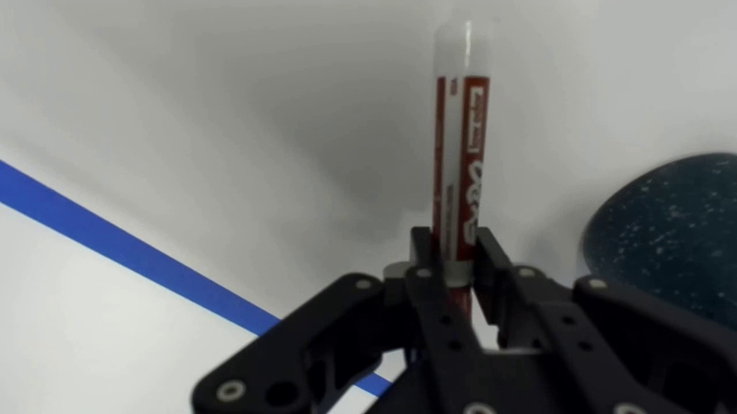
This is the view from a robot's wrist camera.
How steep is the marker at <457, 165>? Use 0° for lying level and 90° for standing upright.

29 deg.

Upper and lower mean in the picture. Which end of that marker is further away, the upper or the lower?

Lower.

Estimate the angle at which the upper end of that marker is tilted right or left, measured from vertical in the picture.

Right by 3 deg.

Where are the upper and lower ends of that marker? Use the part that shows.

<466, 1> and <450, 315>

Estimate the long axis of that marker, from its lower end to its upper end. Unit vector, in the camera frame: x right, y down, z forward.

x=-0.01, y=-0.97, z=-0.26

